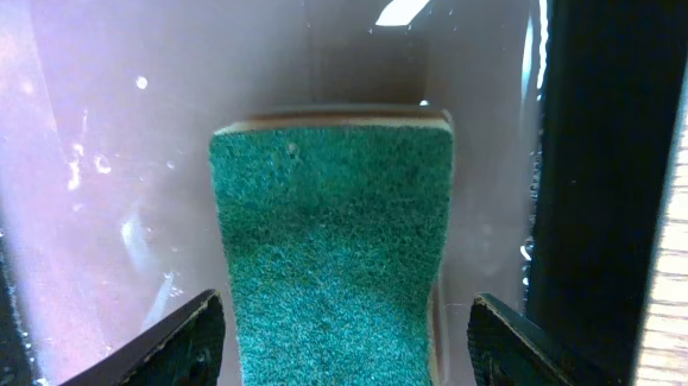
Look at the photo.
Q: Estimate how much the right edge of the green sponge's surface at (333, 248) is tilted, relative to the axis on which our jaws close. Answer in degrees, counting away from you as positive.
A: -5
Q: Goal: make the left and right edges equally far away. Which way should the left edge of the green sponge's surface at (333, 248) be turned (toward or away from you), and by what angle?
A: turn it 7 degrees toward me
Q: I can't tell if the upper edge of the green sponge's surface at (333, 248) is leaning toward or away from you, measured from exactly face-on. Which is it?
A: toward me
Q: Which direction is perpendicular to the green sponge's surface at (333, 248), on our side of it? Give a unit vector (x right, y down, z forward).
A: [-0.09, 0.32, -0.94]
